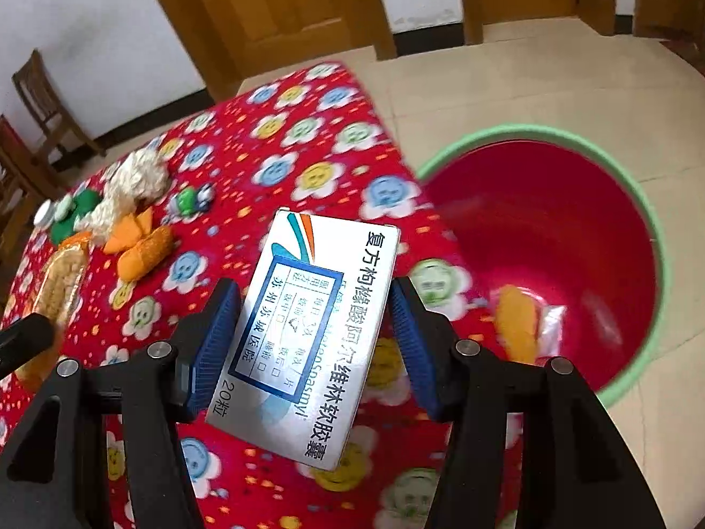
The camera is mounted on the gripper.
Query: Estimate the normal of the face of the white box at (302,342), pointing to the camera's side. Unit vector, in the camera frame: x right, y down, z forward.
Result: (-0.12, -0.31, -0.94)
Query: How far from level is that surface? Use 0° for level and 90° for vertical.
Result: 13°
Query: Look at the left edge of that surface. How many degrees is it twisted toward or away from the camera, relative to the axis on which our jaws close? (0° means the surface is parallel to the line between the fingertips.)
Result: 13° away from the camera
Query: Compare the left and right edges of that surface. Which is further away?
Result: the left edge
